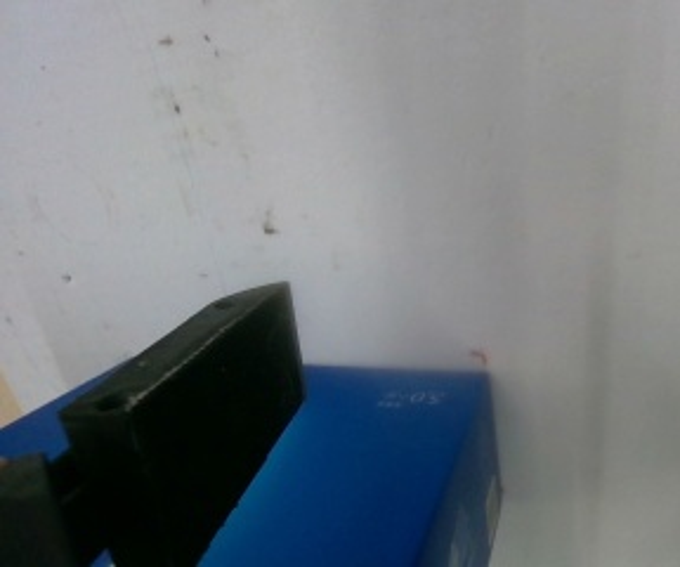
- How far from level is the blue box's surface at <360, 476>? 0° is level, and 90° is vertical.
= 89 degrees
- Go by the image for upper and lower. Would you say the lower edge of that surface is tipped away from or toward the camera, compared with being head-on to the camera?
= toward the camera
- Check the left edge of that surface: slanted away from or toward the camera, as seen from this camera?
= away from the camera
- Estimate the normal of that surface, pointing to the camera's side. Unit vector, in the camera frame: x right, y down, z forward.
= (-0.18, -0.92, -0.34)
